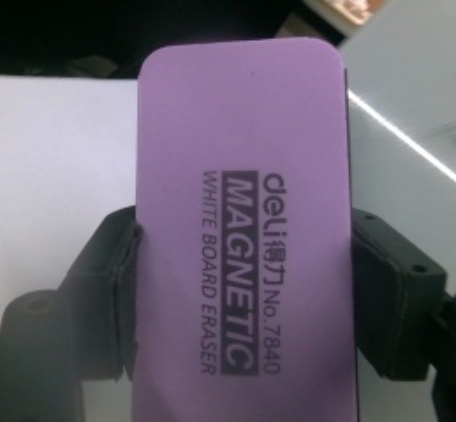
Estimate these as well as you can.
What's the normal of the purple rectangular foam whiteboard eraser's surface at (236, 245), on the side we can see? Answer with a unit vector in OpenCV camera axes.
[-0.08, -0.09, -0.99]
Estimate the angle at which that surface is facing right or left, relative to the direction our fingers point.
9 deg left
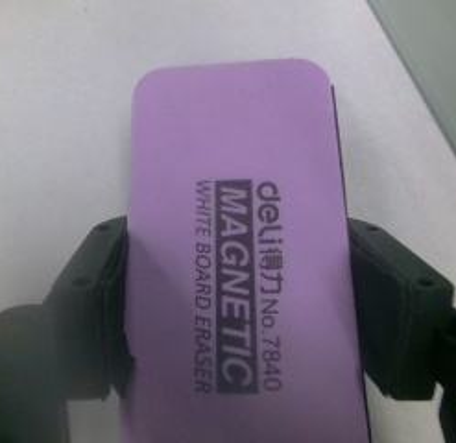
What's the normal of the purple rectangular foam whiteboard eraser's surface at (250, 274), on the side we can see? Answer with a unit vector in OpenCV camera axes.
[-0.01, -0.26, -0.97]
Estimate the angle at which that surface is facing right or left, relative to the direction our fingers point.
6 deg left
